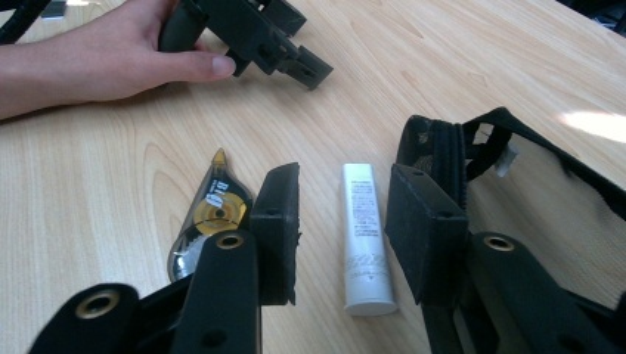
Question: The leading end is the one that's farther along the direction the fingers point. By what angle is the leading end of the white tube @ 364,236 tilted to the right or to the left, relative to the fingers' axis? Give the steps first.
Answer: Ends: upper 357,163; lower 370,315
Axis, lower to upper (right, down, forward): x=0.02, y=-0.80, z=0.60
Fingers: x=-0.01, y=-0.31, z=0.95
Result: 1° right

